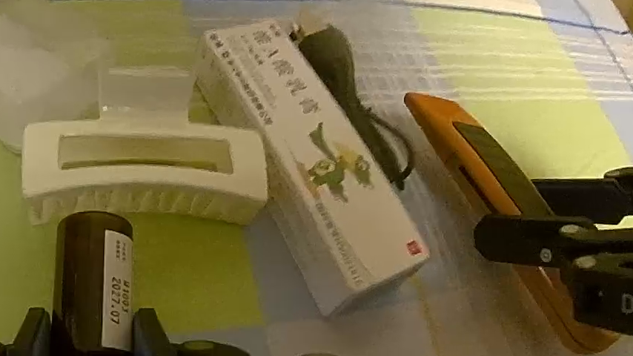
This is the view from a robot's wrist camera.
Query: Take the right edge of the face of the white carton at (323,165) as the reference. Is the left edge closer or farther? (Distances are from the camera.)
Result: closer
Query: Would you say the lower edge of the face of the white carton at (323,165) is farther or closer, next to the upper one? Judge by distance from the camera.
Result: closer
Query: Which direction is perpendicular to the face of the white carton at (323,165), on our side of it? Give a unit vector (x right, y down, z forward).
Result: (0.34, -0.54, -0.77)
